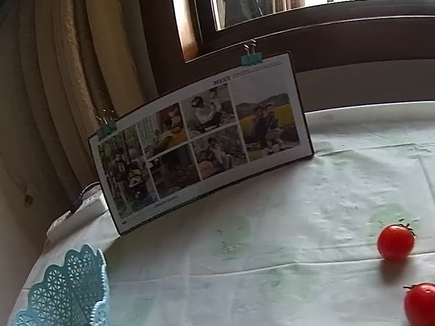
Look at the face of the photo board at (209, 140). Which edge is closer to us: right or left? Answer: Right.
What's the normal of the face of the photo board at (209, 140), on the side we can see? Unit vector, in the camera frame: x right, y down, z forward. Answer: x=-0.14, y=0.09, z=-0.99
